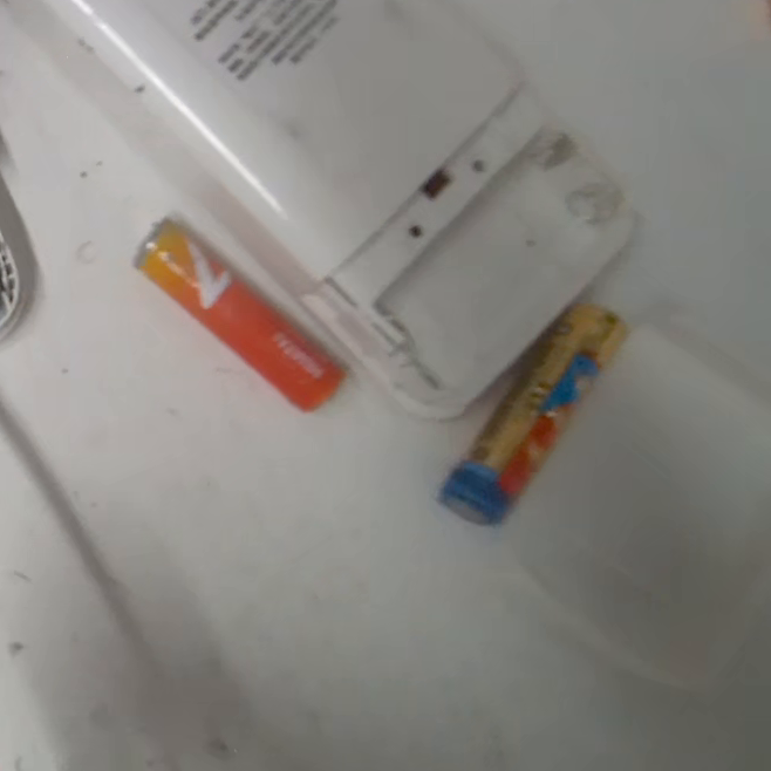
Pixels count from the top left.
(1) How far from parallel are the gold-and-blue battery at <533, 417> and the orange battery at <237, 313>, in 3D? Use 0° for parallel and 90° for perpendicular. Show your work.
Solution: Ends: upper <604, 308>; lower <467, 518>
Axis, lower to upper (right, down, forward): x=0.49, y=-0.80, z=0.34
Other ends: right <330, 398>; left <149, 233>
Other axis, left to right: x=0.69, y=0.67, z=0.27
Result: 84 deg
